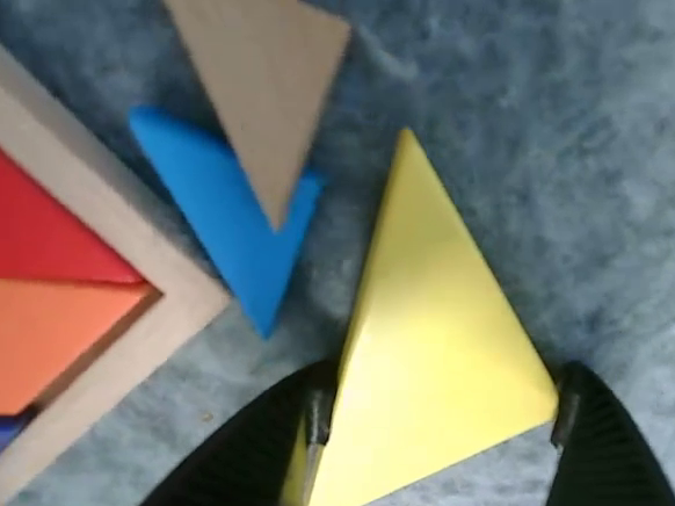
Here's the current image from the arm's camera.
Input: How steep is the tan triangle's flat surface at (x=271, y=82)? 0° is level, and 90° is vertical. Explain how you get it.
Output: Normal (right, down, forward): x=0.08, y=0.32, z=-0.94
Up: x=-0.16, y=0.43, z=-0.89
Result: 16°
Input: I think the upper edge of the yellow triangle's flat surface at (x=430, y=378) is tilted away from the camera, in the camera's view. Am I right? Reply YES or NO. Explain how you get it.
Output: Normal (right, down, forward): x=-0.06, y=0.40, z=-0.91
Result: NO
